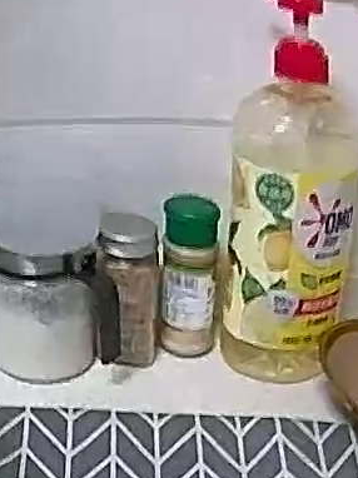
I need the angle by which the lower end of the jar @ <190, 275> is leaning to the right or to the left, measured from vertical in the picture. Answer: to the left by 2 degrees
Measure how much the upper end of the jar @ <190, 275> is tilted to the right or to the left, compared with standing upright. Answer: to the left by 1 degree
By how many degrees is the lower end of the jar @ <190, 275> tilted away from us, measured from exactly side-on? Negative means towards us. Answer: 24
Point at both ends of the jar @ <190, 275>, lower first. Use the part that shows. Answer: <186, 356> and <192, 194>
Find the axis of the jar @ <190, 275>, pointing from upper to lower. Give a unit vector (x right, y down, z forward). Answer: (-0.05, 0.93, 0.36)
